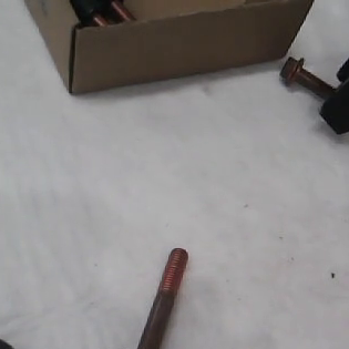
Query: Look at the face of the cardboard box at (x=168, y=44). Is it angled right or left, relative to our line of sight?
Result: Right.
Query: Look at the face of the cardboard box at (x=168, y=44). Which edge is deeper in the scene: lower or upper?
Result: Lower.
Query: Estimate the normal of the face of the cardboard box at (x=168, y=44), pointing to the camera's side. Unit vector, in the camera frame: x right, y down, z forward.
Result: x=0.41, y=0.81, z=-0.41
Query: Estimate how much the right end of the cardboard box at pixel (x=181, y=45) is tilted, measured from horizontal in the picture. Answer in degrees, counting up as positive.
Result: 8
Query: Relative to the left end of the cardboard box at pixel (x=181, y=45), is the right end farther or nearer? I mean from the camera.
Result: Farther.
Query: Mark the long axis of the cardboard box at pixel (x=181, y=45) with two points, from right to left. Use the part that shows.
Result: (x=315, y=25) and (x=42, y=65)
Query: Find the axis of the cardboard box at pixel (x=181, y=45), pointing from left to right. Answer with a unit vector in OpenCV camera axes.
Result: x=0.89, y=-0.25, z=0.39
